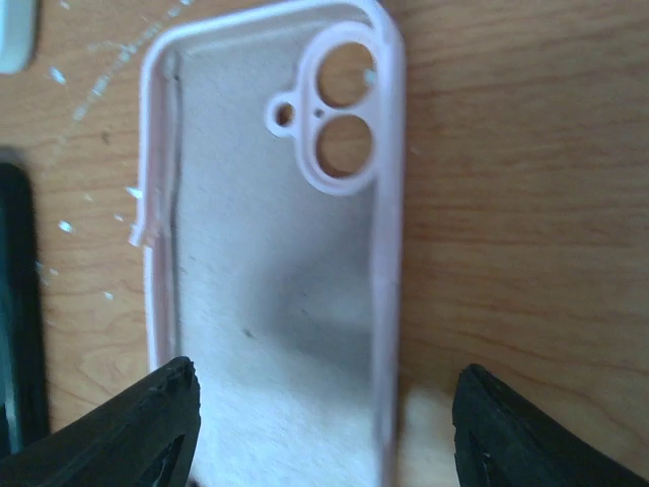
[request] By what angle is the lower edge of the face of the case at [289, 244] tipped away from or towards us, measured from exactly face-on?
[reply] 7° away
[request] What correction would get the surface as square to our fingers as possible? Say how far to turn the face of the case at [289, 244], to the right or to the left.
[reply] turn it 25° right
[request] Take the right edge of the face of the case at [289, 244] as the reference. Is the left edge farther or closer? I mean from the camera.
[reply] farther
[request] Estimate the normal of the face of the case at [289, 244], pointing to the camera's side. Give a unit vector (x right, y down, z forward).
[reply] x=-0.41, y=0.10, z=-0.91
